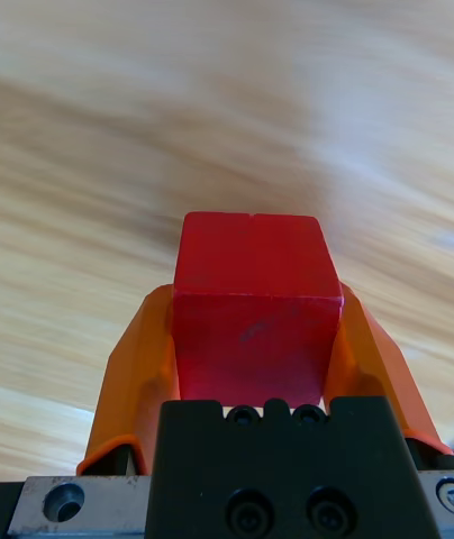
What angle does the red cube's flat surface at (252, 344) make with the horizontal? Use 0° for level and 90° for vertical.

2 degrees.

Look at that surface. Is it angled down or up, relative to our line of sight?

Down.

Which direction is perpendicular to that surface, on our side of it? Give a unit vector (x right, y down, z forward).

x=0.02, y=0.57, z=-0.82

